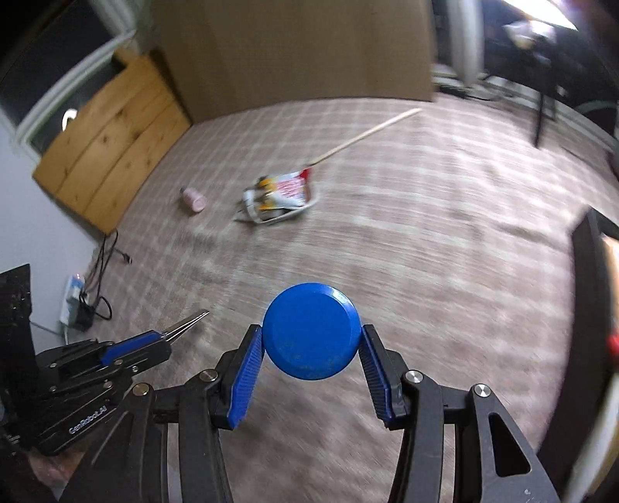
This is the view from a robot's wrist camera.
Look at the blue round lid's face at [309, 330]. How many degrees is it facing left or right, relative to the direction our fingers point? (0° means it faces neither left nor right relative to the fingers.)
Left by 6 degrees.
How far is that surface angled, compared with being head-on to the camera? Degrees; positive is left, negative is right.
5
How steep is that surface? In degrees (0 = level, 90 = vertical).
17 degrees.
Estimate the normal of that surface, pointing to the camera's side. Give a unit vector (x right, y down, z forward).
(-0.08, -0.31, -0.95)
